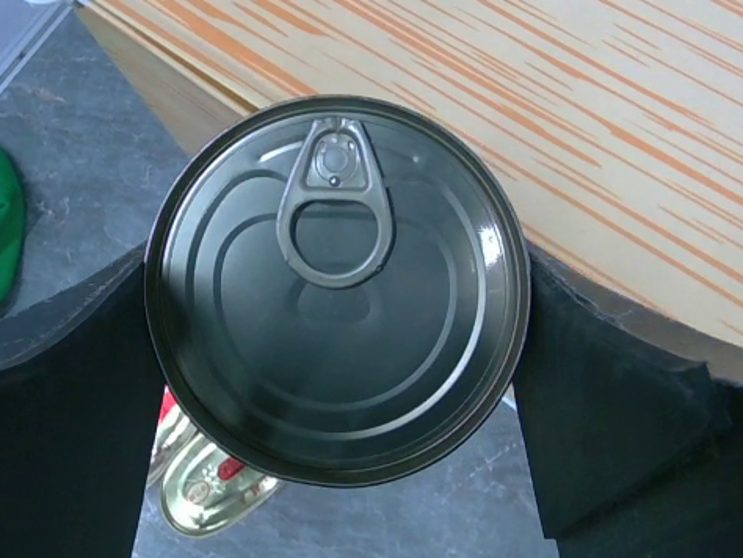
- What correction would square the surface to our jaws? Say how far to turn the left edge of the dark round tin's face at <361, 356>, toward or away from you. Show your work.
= Normal (right, down, forward): (-0.02, -0.01, -1.00)
Line between the fingertips: (1.00, 0.00, 0.05)
Result: turn it toward me by 4°
